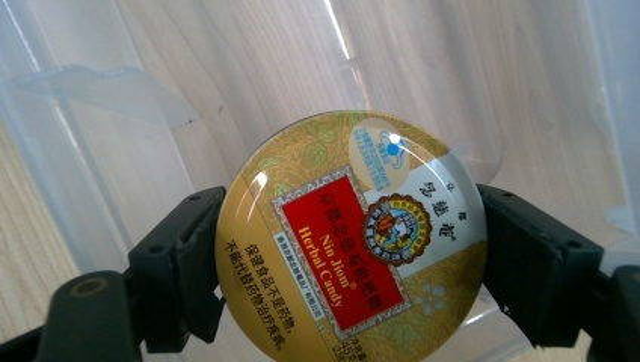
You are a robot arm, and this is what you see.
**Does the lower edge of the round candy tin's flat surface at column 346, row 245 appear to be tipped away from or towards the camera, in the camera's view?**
away

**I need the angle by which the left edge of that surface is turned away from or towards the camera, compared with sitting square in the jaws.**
3 degrees towards

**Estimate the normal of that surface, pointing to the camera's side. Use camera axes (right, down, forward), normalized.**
(0.06, 0.11, -0.99)

